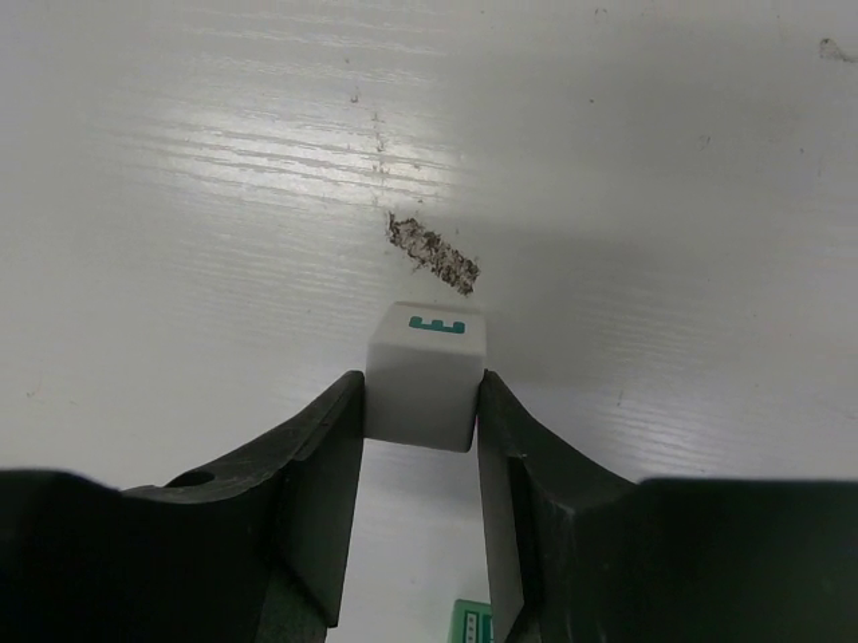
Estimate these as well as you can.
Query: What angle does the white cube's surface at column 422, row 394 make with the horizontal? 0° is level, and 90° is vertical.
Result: 2 deg
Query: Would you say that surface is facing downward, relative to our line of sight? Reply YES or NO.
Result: YES
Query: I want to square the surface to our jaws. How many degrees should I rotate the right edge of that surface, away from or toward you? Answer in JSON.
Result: {"turn": "away", "degrees": 3}
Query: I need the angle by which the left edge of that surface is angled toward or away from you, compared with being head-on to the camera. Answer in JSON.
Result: {"direction": "away", "degrees": 6}
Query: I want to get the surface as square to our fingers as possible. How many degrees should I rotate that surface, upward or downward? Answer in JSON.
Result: {"turn": "down", "degrees": 34}
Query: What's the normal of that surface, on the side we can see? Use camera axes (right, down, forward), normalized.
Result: [-0.08, 0.28, -0.96]
